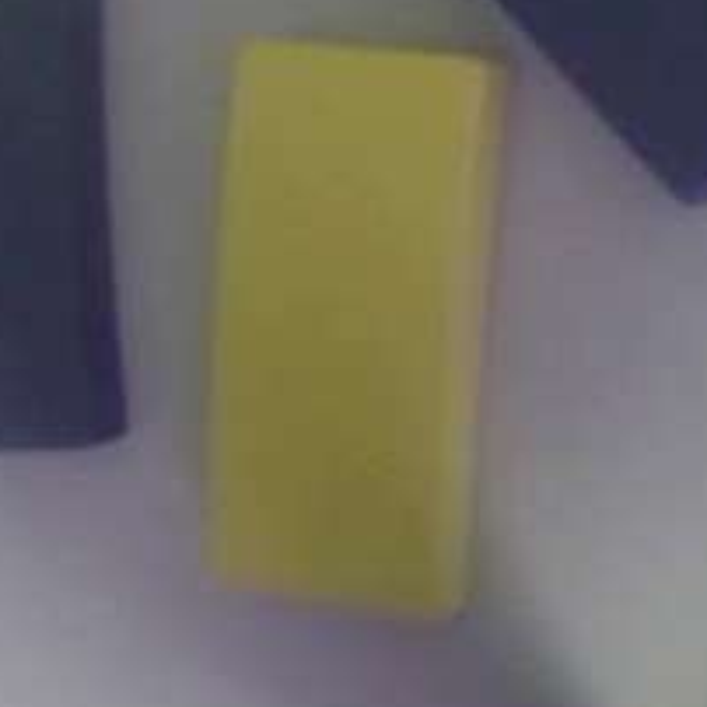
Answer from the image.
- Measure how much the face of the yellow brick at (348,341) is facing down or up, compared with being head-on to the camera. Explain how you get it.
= Normal (right, down, forward): [-0.48, 0.17, -0.86]
Result: 11° down
